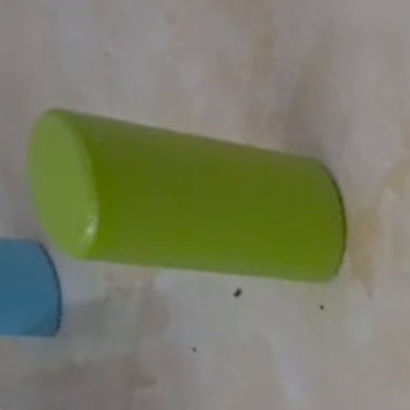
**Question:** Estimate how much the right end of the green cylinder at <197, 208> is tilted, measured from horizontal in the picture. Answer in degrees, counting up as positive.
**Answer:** -12

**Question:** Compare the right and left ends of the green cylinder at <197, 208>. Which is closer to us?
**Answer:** the left end

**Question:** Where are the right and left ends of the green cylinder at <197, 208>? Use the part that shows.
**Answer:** <345, 239> and <28, 172>

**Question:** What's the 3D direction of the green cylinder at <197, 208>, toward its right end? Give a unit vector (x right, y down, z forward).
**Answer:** x=0.91, y=0.08, z=0.40

